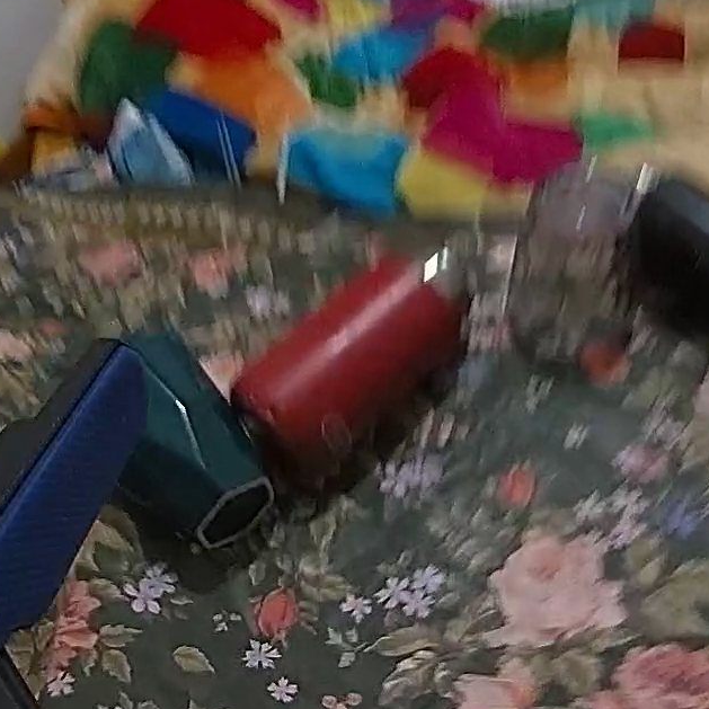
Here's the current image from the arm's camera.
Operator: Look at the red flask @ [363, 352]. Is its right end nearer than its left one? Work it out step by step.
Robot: Ends: right [464, 260]; left [261, 442]
Axis, left to right (right, down, forward): x=0.69, y=-0.63, z=0.36
Result: Nope
